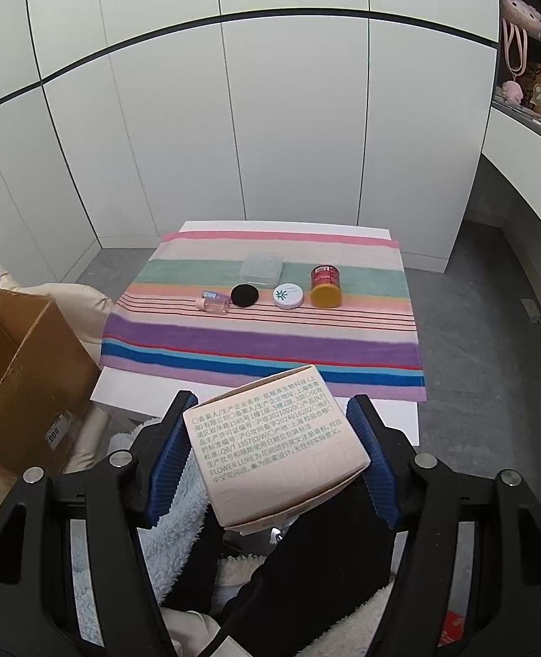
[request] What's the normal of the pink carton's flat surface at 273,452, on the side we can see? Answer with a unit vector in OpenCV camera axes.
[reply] [-0.01, -0.66, -0.75]
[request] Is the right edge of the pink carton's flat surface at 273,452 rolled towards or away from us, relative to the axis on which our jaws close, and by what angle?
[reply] 1° towards.
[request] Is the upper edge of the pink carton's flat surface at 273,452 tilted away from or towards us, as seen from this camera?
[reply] Away.
